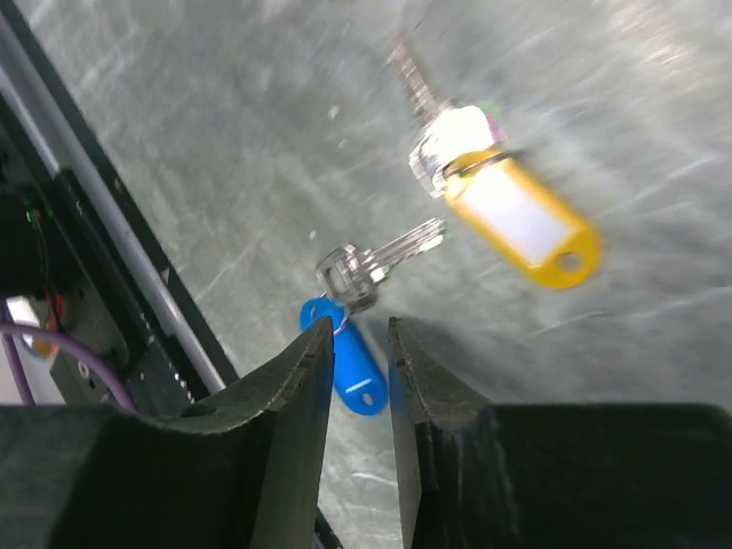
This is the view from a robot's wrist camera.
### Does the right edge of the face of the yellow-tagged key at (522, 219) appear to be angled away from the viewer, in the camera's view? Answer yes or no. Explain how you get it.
Normal (right, down, forward): (-0.55, 0.21, -0.81)
Result: no

